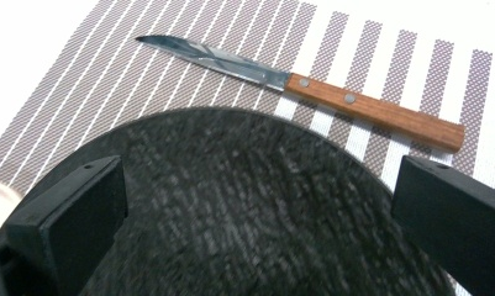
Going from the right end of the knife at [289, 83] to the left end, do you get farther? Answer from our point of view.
Yes
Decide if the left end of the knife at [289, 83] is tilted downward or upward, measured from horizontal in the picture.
Up
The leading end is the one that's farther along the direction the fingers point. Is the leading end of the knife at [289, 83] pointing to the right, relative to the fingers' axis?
No
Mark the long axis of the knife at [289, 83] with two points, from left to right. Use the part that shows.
[137, 34] and [463, 140]
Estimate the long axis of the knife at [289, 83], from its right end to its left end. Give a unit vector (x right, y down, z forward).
(-0.90, -0.37, 0.21)
